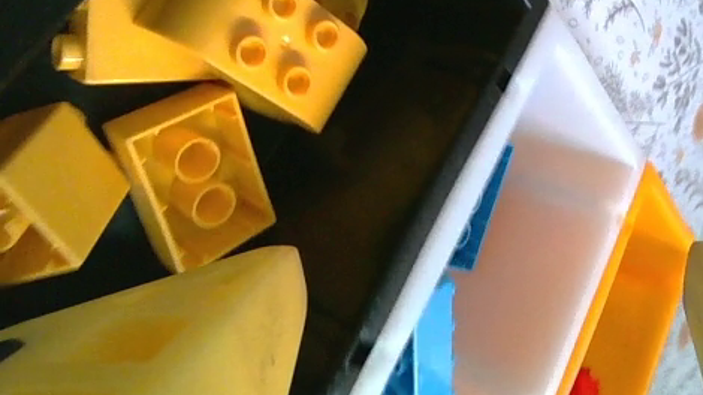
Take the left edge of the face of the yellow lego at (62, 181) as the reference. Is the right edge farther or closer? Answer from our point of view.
Farther
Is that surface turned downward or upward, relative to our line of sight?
Upward
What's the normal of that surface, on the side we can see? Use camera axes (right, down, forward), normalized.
[0.92, -0.15, -0.37]
